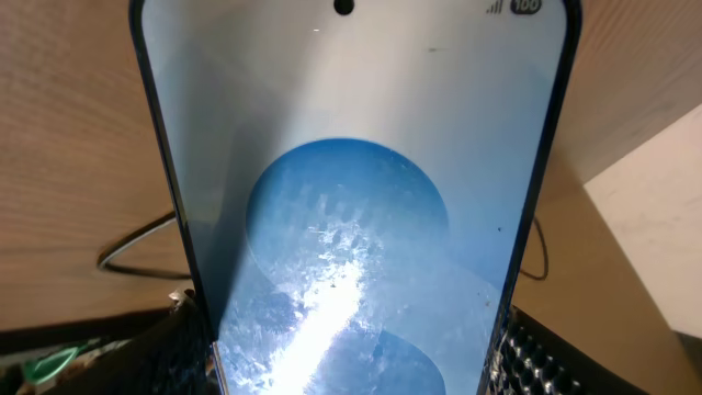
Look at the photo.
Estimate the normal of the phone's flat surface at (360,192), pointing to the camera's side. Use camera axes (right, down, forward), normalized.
(-0.08, 0.39, -0.92)
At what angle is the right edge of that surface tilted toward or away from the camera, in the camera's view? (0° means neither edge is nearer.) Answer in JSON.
{"direction": "toward", "degrees": 4}
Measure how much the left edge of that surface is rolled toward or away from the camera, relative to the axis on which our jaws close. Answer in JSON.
{"direction": "away", "degrees": 4}
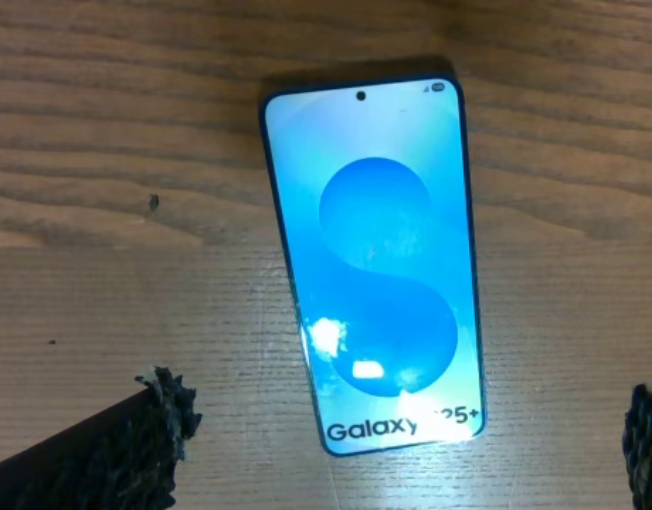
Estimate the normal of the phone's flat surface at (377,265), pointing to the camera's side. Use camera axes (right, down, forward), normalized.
(-0.10, 0.25, -0.96)
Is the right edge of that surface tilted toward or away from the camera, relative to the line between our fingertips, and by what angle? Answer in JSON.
{"direction": "away", "degrees": 5}
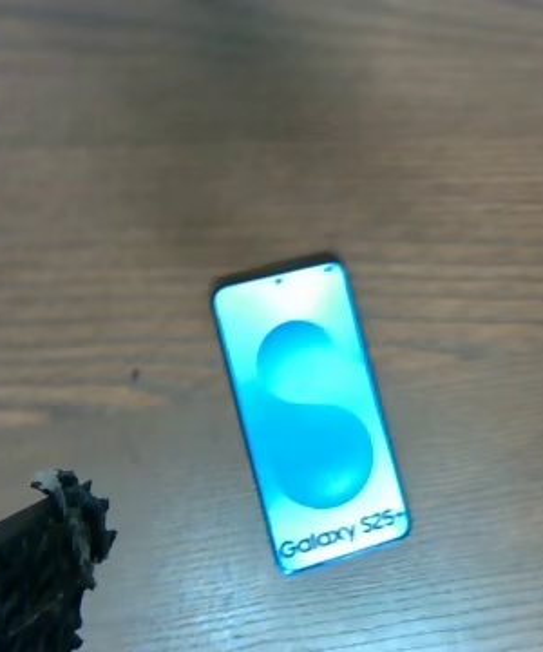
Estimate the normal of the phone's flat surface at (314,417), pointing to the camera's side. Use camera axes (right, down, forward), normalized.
(-0.02, -0.10, -1.00)
